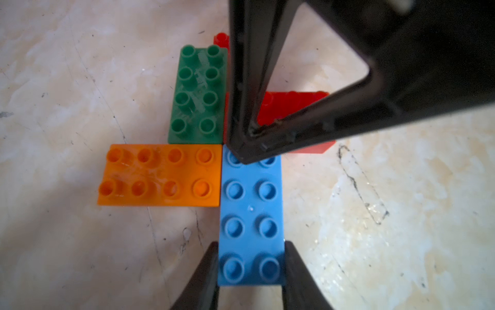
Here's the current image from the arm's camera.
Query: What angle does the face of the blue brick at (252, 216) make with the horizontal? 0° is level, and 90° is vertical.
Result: 2 degrees
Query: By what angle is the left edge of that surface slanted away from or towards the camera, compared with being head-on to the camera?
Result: 2 degrees towards
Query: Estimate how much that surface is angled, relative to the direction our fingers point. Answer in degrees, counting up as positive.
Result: 45
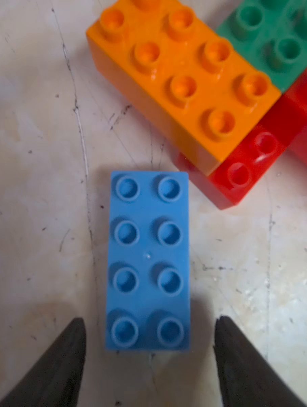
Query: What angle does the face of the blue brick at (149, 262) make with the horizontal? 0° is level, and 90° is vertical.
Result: 3 degrees
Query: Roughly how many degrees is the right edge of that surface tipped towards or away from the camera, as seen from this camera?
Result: 2 degrees towards
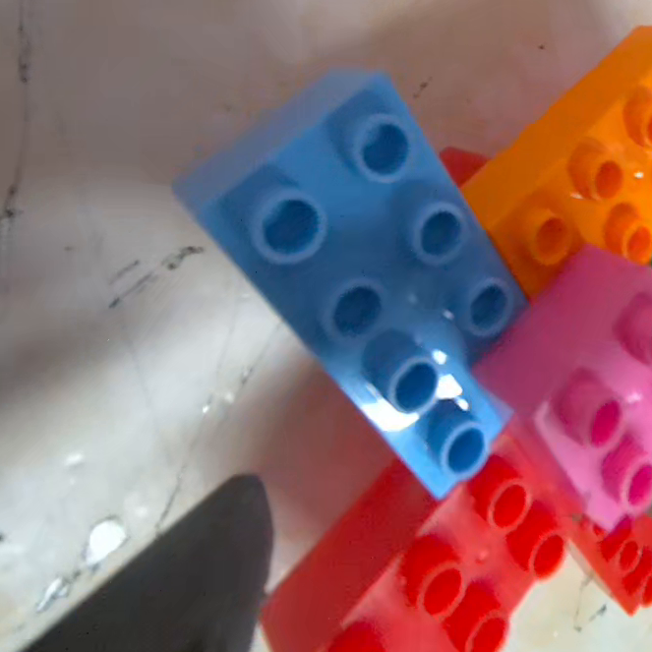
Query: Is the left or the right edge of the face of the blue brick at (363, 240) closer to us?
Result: left
